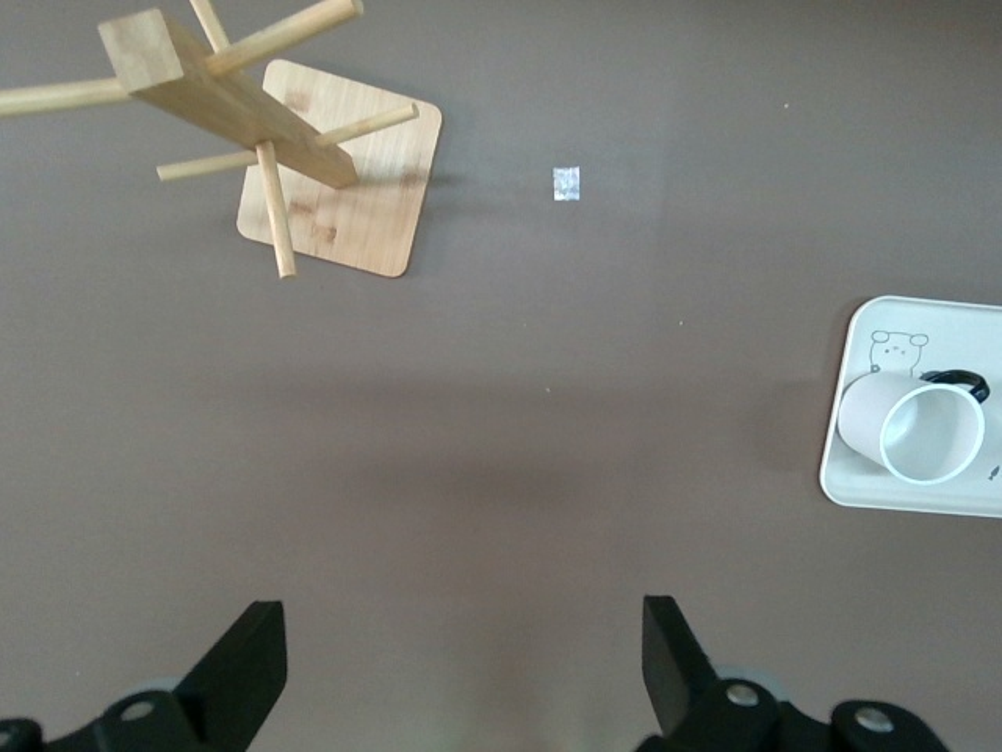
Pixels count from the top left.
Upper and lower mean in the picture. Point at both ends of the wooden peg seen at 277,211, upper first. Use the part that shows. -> 264,141 and 288,277
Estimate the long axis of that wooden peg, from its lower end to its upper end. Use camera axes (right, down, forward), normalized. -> (-0.23, -0.96, 0.17)
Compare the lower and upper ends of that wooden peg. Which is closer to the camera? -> The lower end
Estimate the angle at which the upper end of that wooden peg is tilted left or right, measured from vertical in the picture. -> Left by 10 deg
